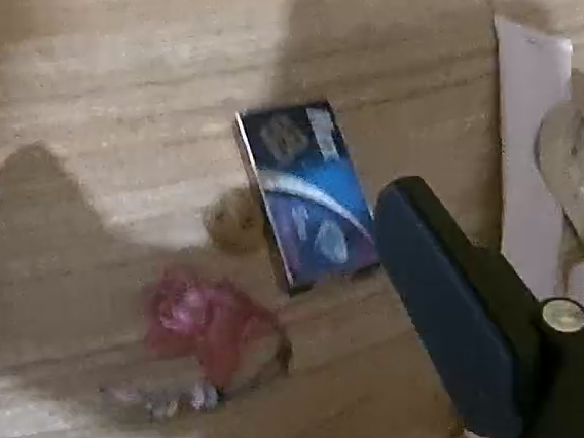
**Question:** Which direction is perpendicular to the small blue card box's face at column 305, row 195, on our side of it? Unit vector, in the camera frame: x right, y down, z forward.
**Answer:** (0.29, -0.33, -0.90)

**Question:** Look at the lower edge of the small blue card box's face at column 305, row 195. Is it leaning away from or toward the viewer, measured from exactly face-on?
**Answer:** toward

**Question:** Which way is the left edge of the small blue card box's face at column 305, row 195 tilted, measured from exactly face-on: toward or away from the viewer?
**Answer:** toward

